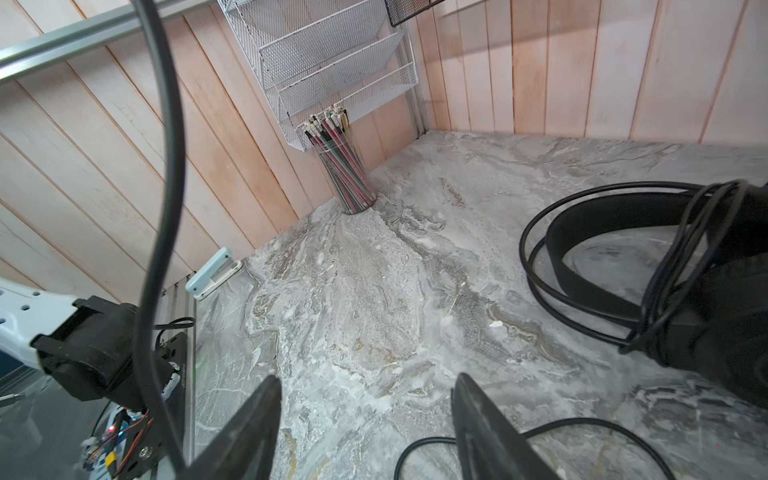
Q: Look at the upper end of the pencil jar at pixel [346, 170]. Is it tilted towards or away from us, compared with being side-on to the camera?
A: towards
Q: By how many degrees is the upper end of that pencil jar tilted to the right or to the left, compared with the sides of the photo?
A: 21 deg left
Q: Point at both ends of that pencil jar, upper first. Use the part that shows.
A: [329, 126] and [361, 211]
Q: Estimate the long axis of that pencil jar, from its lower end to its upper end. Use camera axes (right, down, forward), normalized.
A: (-0.29, -0.77, -0.57)
